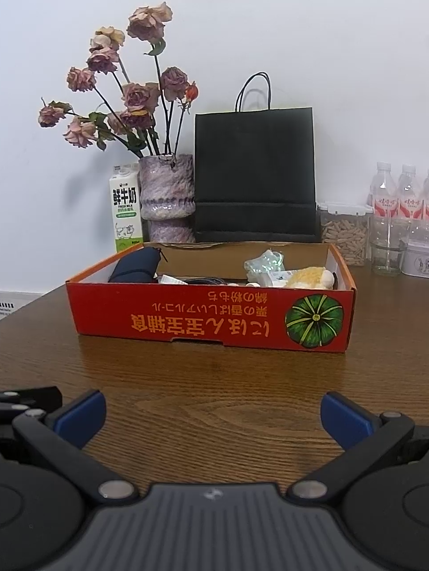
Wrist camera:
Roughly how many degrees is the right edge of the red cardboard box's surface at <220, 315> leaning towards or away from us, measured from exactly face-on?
13° towards us.
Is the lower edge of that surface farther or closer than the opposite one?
Farther.
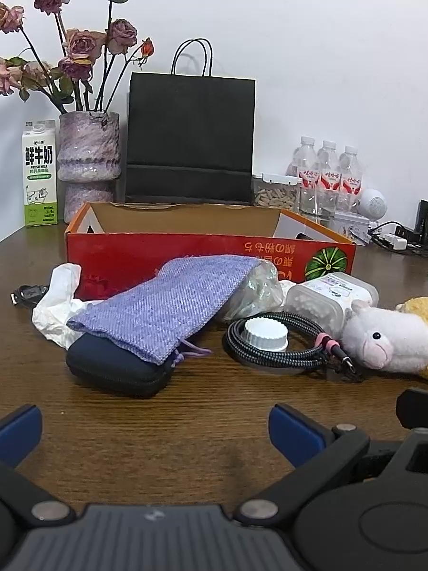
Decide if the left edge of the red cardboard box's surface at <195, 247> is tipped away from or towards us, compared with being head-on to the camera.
Towards us.
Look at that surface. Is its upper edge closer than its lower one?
Yes.
